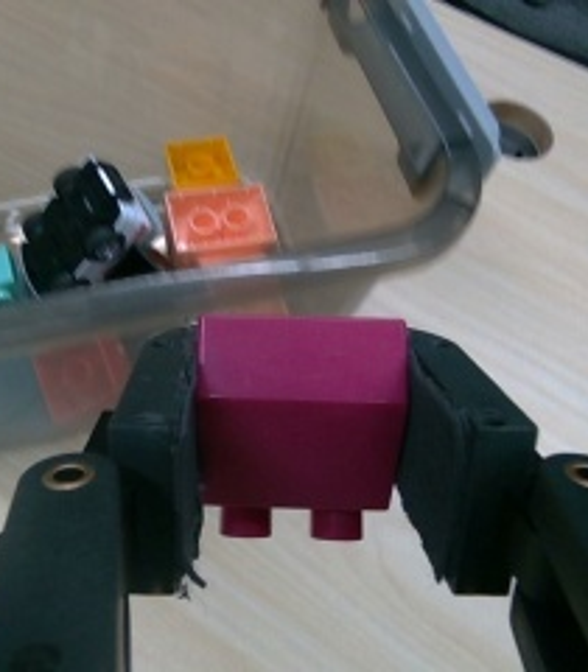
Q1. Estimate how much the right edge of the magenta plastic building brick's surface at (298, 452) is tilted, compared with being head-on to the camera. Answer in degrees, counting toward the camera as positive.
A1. -4

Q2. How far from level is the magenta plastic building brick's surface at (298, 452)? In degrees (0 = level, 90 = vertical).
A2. 52°

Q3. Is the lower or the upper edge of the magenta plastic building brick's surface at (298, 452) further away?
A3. lower

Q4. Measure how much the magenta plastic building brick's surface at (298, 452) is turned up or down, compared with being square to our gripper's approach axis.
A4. down by 7°

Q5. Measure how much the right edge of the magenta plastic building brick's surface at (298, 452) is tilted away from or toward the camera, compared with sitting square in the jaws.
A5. toward by 2°

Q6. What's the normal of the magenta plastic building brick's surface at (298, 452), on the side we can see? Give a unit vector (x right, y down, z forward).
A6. x=0.05, y=0.42, z=-0.91

